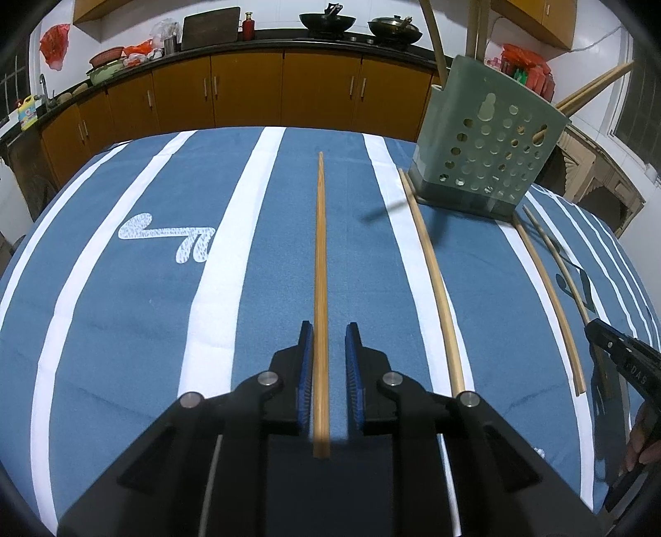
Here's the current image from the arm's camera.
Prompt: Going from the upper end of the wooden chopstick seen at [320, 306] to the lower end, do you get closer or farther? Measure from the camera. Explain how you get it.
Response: Ends: lower [321, 458]; upper [321, 152]
Axis, upper to lower (right, down, forward): [0.02, 0.77, -0.63]
Result: Closer

